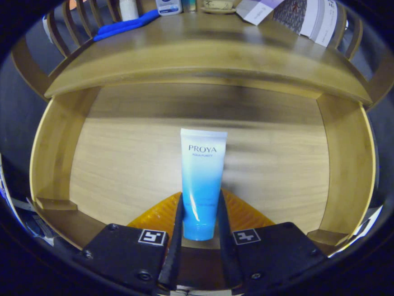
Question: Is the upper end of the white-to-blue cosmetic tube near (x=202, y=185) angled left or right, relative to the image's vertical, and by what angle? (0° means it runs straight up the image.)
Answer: 2 degrees right

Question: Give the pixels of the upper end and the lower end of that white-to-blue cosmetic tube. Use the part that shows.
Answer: (x=204, y=128) and (x=200, y=240)

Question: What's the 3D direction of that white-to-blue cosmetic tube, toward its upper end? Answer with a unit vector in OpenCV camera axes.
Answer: x=0.04, y=-1.00, z=0.04

